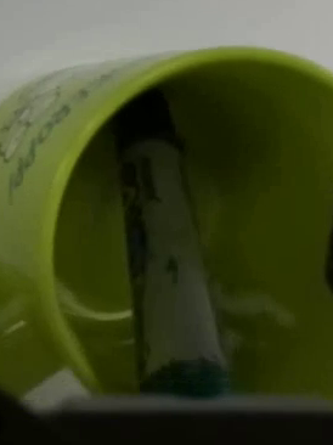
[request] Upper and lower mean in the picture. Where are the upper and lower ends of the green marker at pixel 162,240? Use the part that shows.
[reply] 139,92 and 187,398
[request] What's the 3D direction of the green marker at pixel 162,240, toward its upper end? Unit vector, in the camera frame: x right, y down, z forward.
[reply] (-0.10, -0.65, 0.75)
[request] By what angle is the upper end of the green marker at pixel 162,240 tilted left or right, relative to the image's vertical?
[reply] Left by 9 degrees
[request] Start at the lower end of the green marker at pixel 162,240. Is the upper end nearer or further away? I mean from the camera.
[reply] Further away
